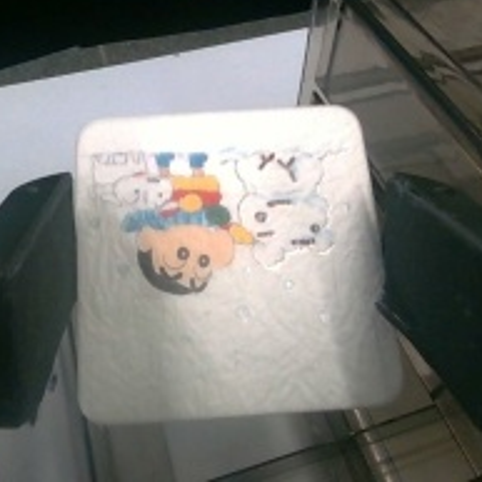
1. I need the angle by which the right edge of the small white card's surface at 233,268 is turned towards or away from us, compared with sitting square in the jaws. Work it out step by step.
Normal (right, down, forward): [0.13, -0.10, -0.99]
Line between the fingertips: [0.99, 0.00, 0.12]
Result: 1 deg away
